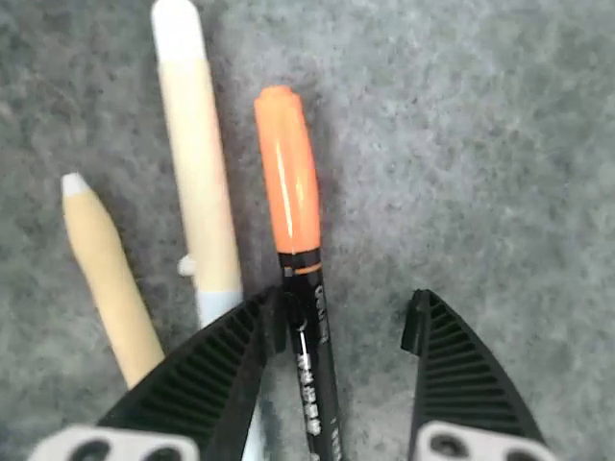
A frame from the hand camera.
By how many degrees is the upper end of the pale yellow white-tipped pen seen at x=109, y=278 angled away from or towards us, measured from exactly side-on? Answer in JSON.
{"direction": "towards", "degrees": 6}
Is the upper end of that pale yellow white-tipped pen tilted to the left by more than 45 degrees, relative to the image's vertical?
no
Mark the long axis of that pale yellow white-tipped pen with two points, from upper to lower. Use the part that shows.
x=69, y=173 and x=147, y=381
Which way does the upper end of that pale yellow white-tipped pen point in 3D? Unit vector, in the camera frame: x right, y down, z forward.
[-0.29, -0.95, -0.13]
